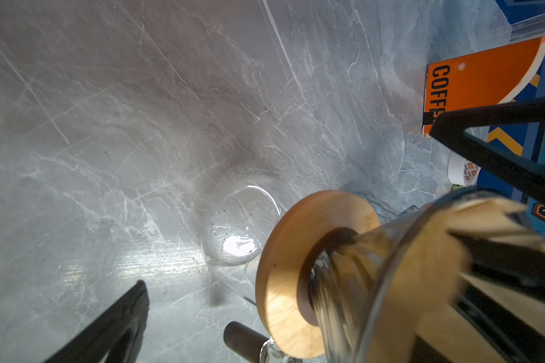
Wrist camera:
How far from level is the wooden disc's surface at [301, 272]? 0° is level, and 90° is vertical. 2 deg
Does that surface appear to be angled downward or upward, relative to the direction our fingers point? up
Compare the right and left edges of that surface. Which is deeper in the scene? right
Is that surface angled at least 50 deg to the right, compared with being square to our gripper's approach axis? no
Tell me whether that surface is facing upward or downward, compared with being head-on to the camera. down
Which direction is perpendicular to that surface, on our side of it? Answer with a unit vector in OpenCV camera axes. x=0.54, y=0.13, z=-0.83
